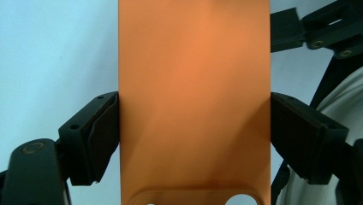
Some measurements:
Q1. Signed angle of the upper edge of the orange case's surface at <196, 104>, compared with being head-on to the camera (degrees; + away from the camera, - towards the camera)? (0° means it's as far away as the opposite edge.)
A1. -1

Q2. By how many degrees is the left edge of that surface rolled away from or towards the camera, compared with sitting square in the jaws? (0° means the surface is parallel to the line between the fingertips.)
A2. Towards by 2°

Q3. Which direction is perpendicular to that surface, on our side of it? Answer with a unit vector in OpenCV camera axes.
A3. x=0.03, y=0.01, z=-1.00

